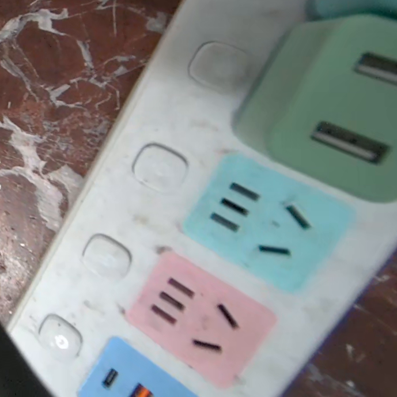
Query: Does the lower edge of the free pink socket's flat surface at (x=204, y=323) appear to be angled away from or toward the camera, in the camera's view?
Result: Away from the camera.
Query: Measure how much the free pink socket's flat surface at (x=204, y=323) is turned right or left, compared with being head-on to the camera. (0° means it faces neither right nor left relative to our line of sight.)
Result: Right by 2 degrees.
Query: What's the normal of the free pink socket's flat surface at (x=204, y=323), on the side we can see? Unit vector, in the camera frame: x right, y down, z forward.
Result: [0.08, 0.25, -0.97]
